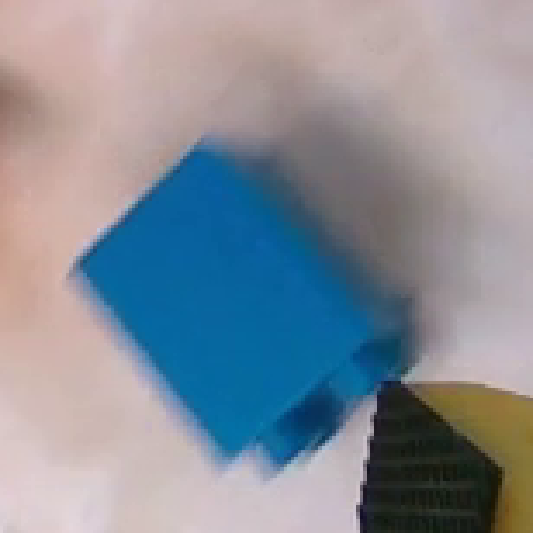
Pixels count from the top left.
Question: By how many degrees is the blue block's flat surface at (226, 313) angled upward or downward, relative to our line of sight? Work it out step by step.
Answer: Normal (right, down, forward): x=-0.30, y=0.02, z=-0.95
Result: 3 degrees down

